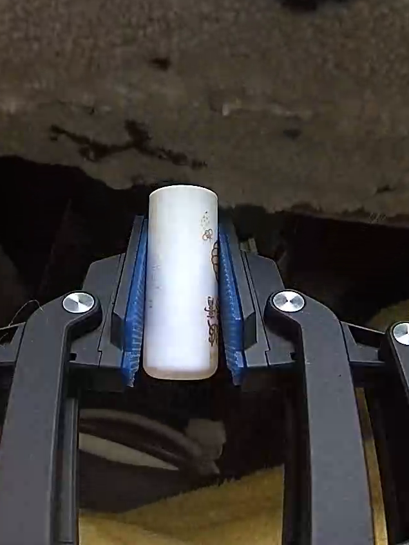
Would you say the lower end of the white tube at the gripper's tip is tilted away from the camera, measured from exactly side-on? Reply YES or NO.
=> NO
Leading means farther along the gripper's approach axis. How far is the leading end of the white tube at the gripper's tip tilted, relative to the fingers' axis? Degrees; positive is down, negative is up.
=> -43
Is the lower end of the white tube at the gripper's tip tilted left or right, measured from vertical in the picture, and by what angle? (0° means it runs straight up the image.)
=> 1° left
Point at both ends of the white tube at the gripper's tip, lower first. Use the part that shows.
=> [178, 379] and [182, 185]
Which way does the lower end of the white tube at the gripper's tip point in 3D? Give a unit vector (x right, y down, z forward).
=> [0.00, 0.98, -0.21]
